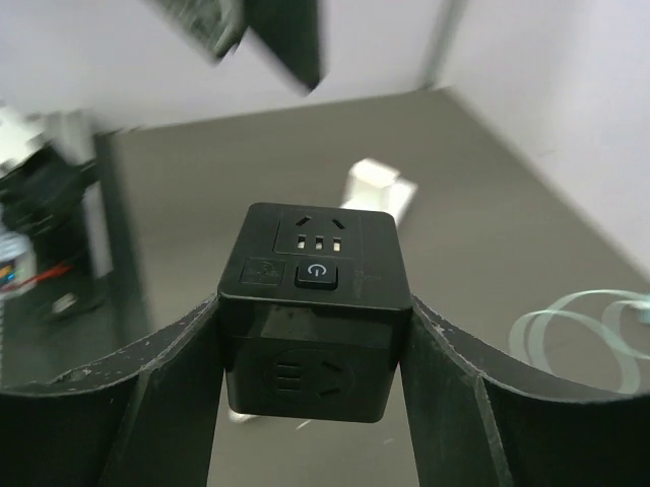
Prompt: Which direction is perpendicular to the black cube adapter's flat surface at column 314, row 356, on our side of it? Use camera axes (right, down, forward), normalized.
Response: x=-0.03, y=0.54, z=-0.84

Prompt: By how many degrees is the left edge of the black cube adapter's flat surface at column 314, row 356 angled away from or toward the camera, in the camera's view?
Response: 4 deg away from the camera

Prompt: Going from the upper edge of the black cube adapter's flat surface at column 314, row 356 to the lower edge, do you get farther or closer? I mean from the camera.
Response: farther

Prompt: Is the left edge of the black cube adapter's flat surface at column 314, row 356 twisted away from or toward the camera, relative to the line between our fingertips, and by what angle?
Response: 2 deg away from the camera

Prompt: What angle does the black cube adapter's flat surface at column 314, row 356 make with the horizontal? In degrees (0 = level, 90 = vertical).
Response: 73 deg

